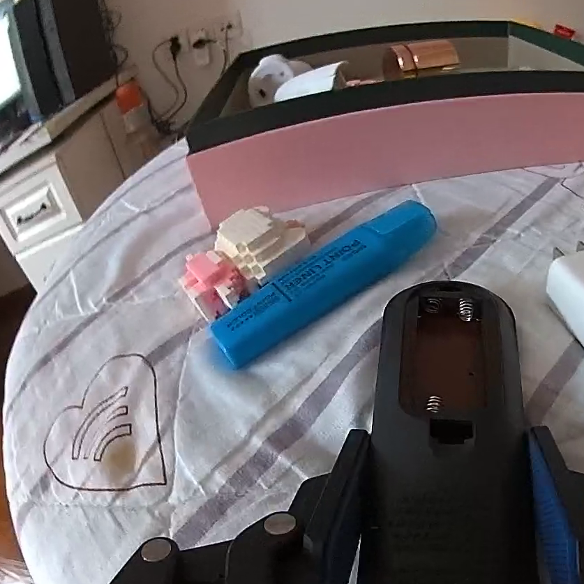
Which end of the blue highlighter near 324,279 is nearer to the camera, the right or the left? left
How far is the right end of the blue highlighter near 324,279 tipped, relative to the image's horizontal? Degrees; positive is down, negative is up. -33
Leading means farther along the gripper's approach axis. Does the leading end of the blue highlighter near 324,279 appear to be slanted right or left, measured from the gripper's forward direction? right
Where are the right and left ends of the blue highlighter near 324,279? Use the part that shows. 432,214 and 220,350
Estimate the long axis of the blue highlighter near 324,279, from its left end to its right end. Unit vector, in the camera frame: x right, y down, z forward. x=0.82, y=-0.53, z=0.21
